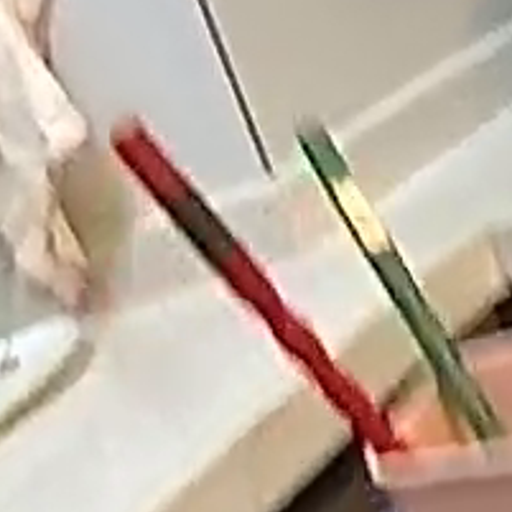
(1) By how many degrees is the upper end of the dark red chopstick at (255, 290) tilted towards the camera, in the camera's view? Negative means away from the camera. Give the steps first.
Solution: Ends: upper (117, 126); lower (396, 454)
Axis, lower to upper (right, down, forward): (-0.65, -0.76, -0.04)
Result: 4
